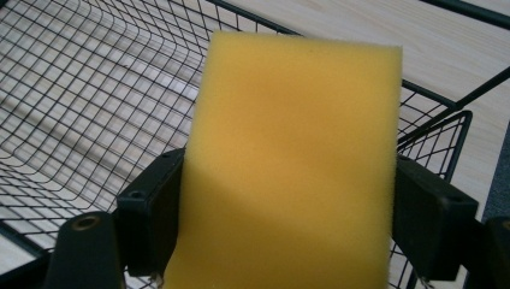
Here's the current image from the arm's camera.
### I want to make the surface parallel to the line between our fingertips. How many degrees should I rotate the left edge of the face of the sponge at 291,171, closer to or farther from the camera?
turn it closer to the camera by 5°

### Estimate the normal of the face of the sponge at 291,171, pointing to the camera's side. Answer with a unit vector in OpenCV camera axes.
x=-0.07, y=-0.13, z=-0.99

